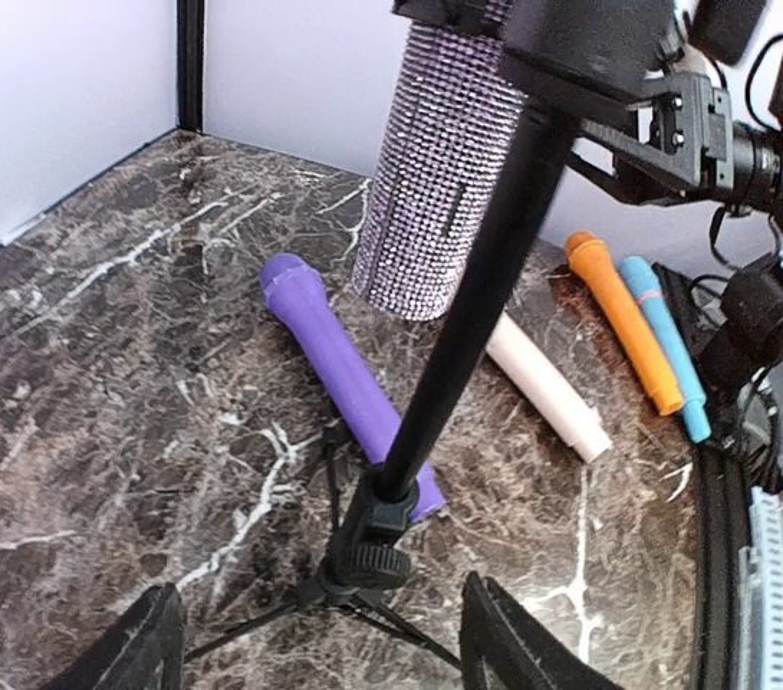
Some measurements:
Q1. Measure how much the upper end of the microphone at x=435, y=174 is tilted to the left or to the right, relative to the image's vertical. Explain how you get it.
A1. Ends: upper x=468, y=31; lower x=398, y=316
Result: To the right by 14 deg.

